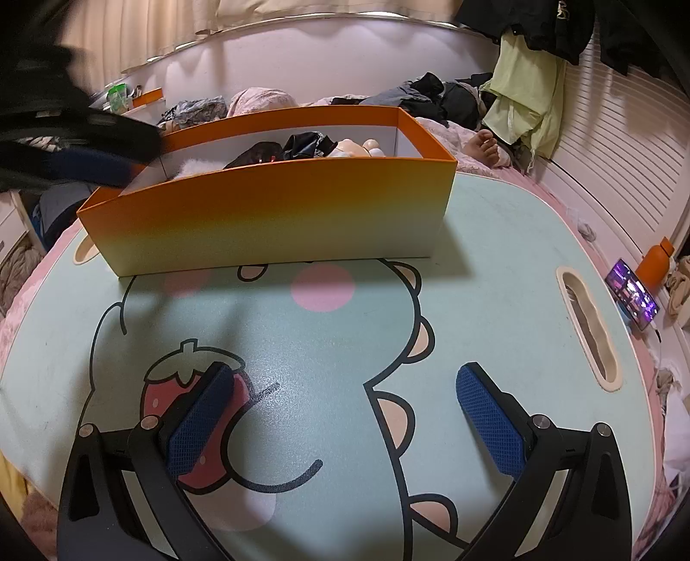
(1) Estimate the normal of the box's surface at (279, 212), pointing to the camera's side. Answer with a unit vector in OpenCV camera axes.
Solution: [0.08, 0.77, -0.63]
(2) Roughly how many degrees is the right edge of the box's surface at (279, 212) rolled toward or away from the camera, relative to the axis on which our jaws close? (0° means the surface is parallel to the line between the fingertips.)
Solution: 5° away
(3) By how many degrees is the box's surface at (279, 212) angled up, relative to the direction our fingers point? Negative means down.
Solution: -38
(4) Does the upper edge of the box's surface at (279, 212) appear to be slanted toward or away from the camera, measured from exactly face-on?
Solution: toward
